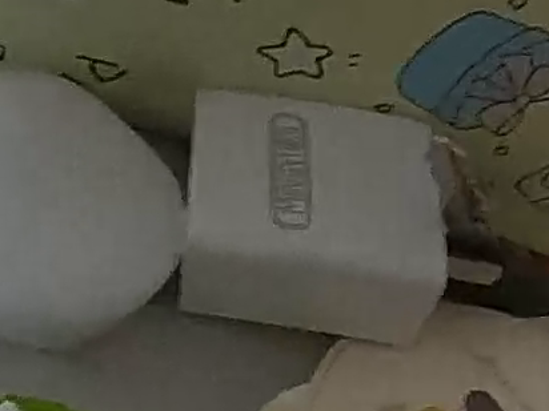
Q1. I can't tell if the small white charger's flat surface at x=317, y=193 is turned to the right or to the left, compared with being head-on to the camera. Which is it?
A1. right

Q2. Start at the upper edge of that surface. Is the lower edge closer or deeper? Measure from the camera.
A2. closer

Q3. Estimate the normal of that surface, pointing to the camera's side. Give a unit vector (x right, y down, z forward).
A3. x=0.32, y=-0.50, z=-0.80

